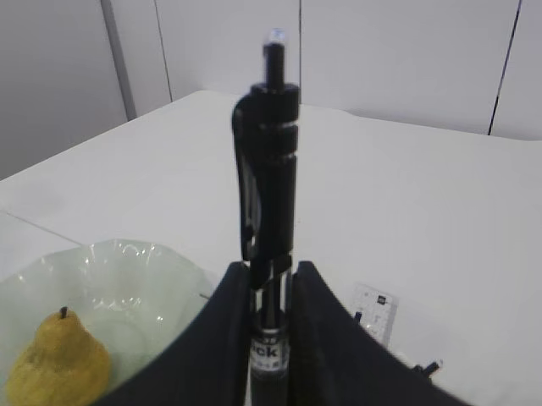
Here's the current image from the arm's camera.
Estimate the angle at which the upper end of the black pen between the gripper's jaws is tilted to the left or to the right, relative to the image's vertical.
Left by 1 degree

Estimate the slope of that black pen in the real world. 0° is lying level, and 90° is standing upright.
83 degrees

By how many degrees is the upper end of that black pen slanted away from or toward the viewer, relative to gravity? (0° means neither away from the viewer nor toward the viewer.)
Away by 6 degrees

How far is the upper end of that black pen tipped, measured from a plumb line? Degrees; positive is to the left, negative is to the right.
-3

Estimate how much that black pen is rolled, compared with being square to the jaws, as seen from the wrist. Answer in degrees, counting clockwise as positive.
-1

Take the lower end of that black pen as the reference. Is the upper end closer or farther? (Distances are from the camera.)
Closer

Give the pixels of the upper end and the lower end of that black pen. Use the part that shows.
(265, 30) and (271, 405)

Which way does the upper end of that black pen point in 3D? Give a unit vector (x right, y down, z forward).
[-0.01, -0.89, -0.45]

